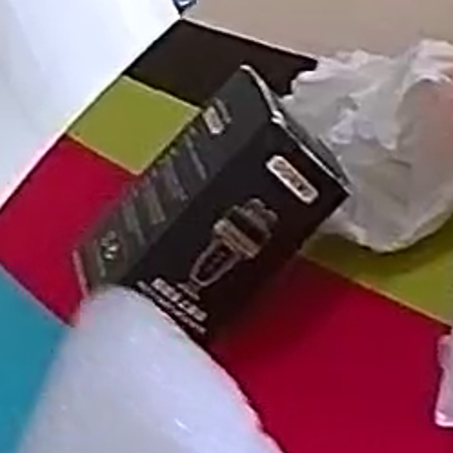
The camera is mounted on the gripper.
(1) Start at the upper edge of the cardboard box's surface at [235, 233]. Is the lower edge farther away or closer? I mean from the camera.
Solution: Farther away
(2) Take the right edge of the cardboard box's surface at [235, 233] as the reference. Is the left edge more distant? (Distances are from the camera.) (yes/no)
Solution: No
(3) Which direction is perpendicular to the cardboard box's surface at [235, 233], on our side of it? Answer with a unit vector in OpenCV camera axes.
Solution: (0.21, 0.44, -0.87)
